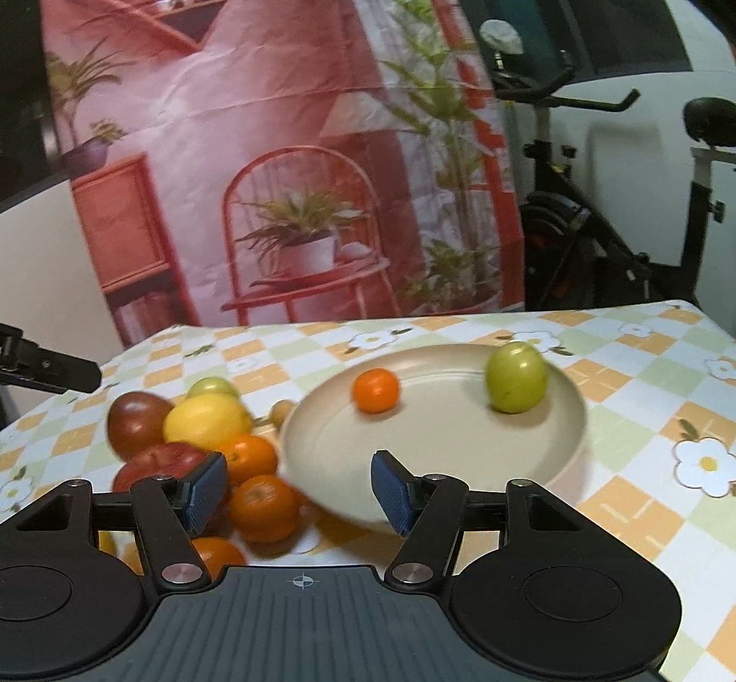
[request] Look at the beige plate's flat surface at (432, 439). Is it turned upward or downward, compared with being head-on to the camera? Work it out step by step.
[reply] Normal (right, down, forward): [-0.18, -0.91, -0.38]
Result: Up.
